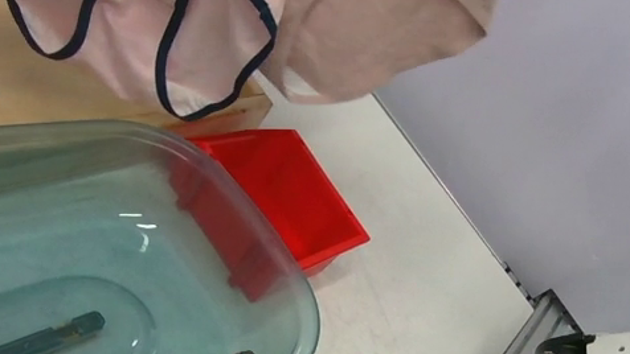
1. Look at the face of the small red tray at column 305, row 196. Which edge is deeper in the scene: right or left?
left
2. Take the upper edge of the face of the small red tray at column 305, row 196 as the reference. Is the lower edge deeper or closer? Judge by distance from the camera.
deeper
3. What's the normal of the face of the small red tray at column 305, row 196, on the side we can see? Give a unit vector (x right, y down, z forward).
x=-0.64, y=0.15, z=-0.76
